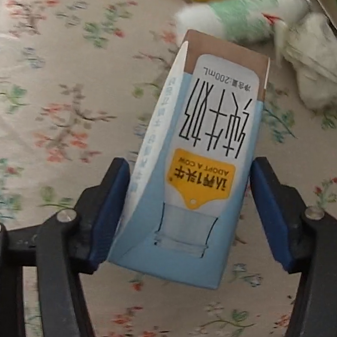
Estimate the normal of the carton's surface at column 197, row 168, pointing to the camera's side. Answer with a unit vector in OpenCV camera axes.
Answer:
x=0.11, y=-0.16, z=-0.98
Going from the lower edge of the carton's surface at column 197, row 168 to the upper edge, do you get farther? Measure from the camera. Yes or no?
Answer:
Yes.
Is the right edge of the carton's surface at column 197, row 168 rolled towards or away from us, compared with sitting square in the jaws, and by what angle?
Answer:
10° away.
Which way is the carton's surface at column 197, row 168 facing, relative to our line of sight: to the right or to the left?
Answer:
Right.
